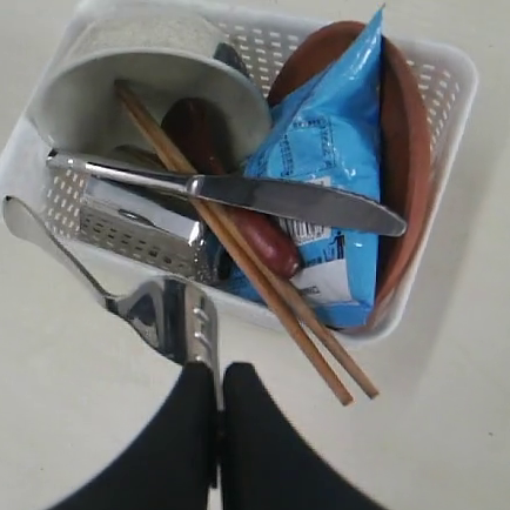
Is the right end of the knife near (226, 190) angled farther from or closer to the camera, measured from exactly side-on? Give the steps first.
Ends: right (407, 220); left (47, 160)
Axis, left to right (right, down, forward): [0.81, 0.20, -0.55]
Result: closer to the camera
